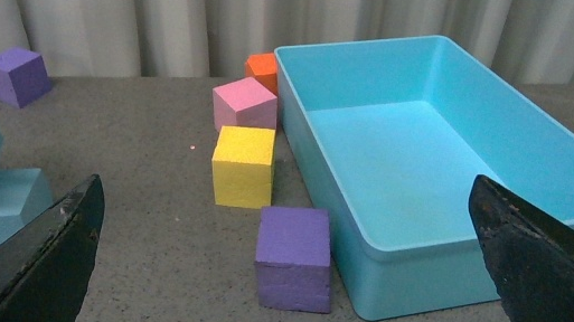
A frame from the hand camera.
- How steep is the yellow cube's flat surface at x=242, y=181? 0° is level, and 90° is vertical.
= 86 degrees.
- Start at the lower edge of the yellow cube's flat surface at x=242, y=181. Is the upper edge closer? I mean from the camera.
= Yes.
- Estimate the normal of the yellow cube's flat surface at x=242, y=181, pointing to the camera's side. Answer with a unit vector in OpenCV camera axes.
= x=-0.06, y=0.68, z=-0.73
